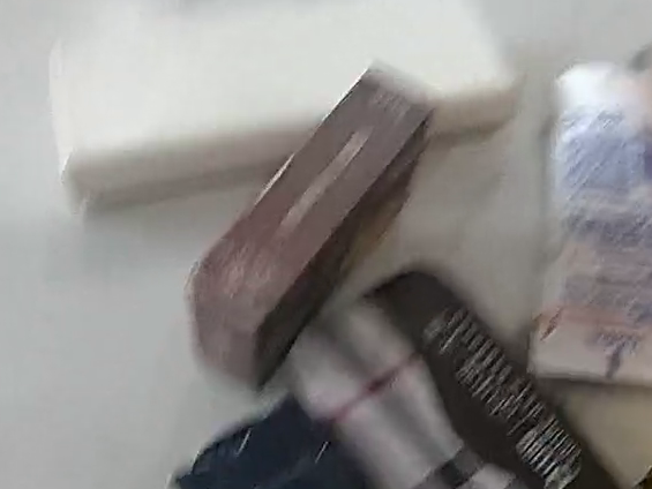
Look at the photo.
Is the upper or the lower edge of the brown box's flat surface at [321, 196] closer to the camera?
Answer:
Lower
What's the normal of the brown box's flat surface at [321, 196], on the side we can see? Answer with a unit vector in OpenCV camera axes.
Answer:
(0.04, -0.50, -0.87)
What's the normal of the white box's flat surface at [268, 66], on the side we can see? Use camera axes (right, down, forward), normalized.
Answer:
(0.07, -0.49, -0.87)
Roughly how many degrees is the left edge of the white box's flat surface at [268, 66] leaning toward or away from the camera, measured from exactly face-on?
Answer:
1 degree toward
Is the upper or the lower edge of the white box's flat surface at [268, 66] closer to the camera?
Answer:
Lower
